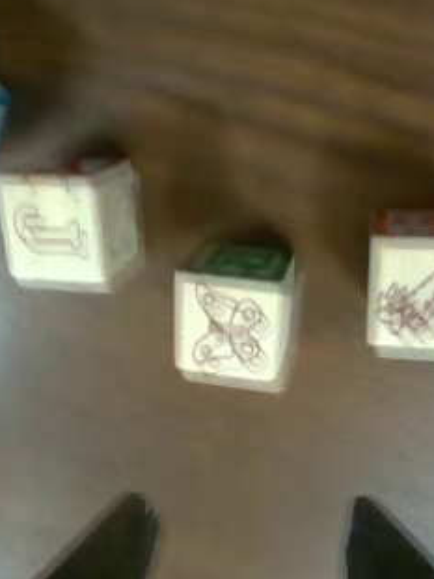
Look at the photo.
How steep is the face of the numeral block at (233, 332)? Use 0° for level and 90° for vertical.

3°

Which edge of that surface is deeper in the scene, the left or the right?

The left edge

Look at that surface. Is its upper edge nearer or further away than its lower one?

Nearer

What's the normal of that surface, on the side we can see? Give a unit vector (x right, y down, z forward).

x=-0.23, y=0.39, z=-0.89

